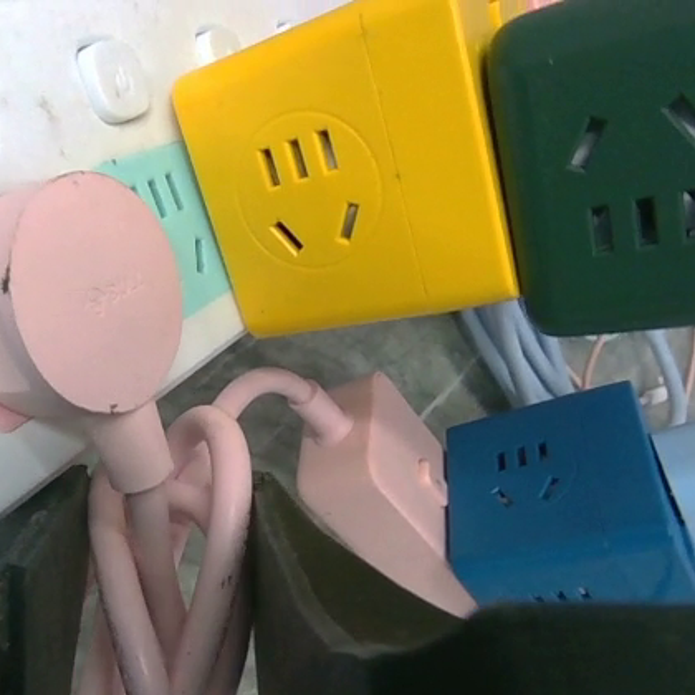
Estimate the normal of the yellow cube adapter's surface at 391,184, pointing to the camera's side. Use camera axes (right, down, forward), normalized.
[-0.39, 0.35, -0.85]
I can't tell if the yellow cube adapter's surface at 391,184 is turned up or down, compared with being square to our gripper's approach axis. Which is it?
Up.
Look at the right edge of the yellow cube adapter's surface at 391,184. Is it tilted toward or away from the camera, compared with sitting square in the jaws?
Toward.
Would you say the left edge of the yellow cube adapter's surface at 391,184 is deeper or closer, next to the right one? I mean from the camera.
Deeper.
